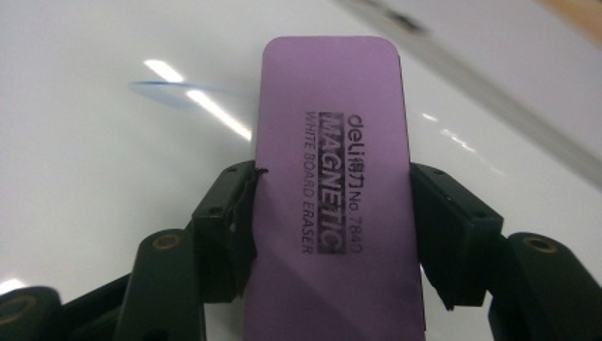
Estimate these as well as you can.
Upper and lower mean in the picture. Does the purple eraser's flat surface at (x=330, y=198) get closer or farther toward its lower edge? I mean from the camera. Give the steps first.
Normal (right, down, forward): [-0.03, -0.23, -0.97]
Result: closer
